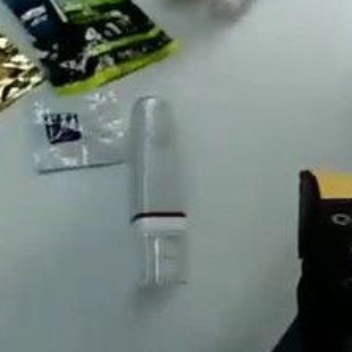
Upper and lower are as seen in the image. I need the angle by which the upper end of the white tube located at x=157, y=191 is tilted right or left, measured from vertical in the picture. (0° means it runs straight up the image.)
5 degrees left
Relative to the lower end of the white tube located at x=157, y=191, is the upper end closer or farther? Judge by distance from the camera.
farther
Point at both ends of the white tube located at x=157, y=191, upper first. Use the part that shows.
x=147, y=97 and x=165, y=285
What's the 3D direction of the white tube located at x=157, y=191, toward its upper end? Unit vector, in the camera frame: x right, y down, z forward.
(-0.13, -0.93, 0.36)
